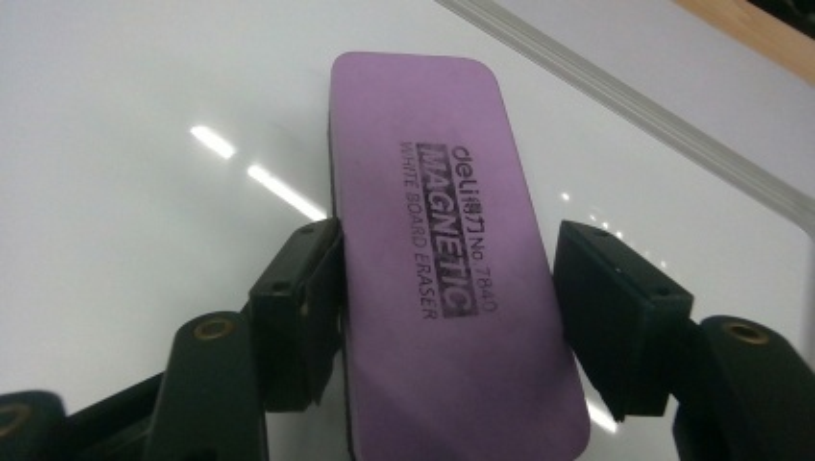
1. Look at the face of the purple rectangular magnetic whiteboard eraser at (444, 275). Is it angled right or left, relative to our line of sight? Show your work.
Normal (right, down, forward): [0.14, -0.39, -0.91]
Result: Right
